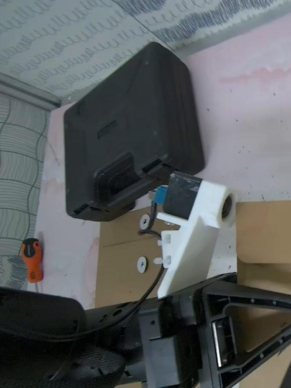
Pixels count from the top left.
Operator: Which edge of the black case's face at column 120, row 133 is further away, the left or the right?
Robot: Left.
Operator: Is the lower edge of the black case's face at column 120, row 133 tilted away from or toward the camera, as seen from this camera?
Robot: Toward.
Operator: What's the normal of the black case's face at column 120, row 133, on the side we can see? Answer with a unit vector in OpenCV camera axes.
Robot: [-0.82, -0.19, -0.54]
